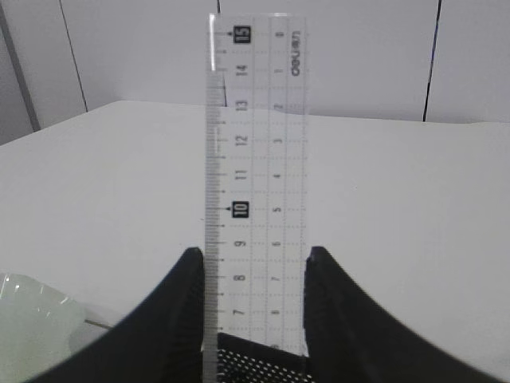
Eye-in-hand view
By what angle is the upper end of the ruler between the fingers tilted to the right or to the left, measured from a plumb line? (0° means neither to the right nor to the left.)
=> Right by 2°.
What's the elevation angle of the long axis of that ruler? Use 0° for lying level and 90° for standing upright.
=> 69°.
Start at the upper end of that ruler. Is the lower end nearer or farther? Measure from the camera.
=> Farther.
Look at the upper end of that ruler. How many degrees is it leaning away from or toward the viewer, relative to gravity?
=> Away by 21°.
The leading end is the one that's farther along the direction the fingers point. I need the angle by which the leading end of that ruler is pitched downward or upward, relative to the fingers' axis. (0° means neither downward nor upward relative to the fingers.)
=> Up by 71°.
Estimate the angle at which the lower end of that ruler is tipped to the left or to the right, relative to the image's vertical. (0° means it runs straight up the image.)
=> Right by 2°.
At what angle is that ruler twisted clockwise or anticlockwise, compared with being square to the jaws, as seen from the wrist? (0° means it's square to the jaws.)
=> Anticlockwise by 2°.
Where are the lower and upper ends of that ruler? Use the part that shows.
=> (260,381) and (249,14)
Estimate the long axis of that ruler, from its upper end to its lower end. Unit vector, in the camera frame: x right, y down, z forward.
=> [0.03, 0.99, 0.13]
